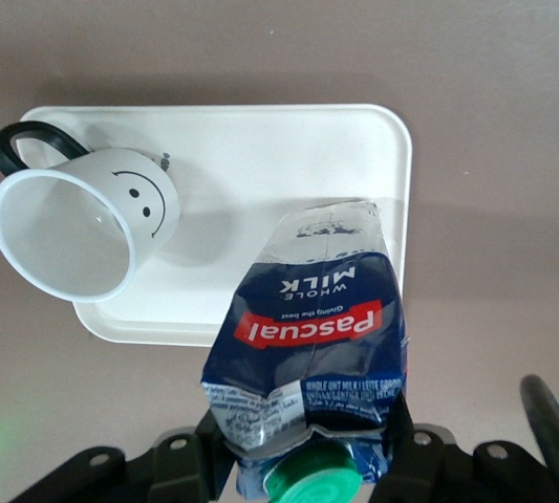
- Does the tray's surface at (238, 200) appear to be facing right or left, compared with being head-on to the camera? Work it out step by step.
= Normal (right, down, forward): (-0.19, 0.44, -0.88)
Result: left
